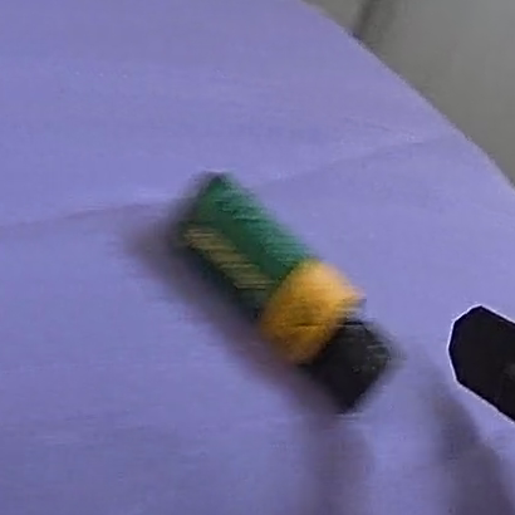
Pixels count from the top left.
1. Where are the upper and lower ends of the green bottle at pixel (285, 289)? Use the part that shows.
(192, 192) and (371, 391)
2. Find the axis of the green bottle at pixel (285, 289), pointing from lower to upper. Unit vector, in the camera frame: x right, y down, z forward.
x=-0.72, y=-0.68, z=0.10
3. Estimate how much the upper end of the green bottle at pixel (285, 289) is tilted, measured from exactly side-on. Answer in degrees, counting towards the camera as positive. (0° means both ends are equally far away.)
-3
